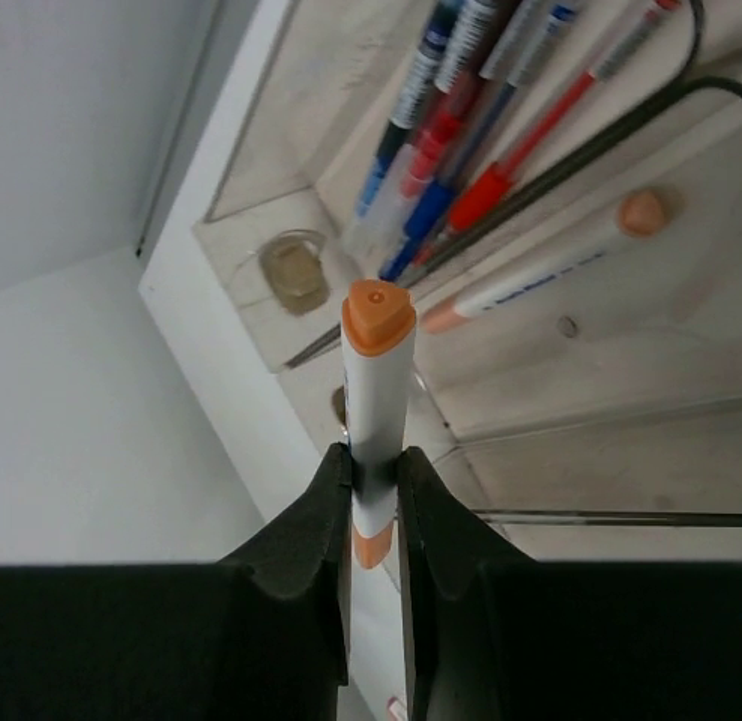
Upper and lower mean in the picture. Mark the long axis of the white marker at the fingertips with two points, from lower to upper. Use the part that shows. column 373, row 568 and column 381, row 280
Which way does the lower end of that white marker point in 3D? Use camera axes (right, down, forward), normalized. [-0.01, 0.69, 0.73]
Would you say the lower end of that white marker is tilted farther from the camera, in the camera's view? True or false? True.
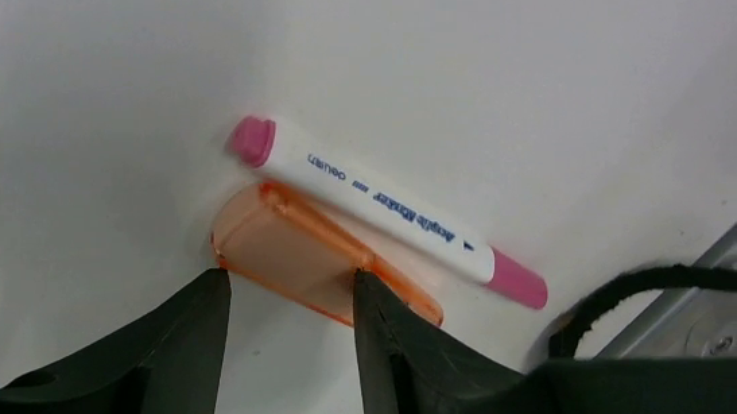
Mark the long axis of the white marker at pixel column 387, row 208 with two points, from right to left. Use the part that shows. column 548, row 299 and column 237, row 125
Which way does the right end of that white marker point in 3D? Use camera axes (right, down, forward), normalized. [0.74, 0.41, 0.53]
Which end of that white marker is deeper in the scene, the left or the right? Right.
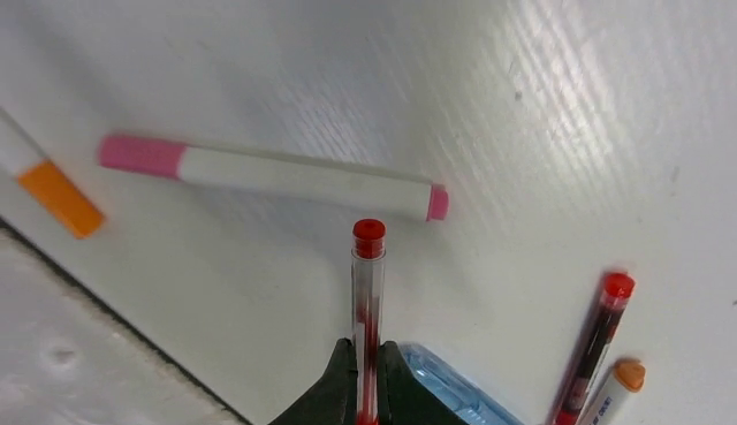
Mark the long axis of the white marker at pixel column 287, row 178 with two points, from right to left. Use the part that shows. column 449, row 202 and column 99, row 150
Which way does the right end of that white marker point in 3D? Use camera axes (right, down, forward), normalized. [0.99, 0.15, -0.03]
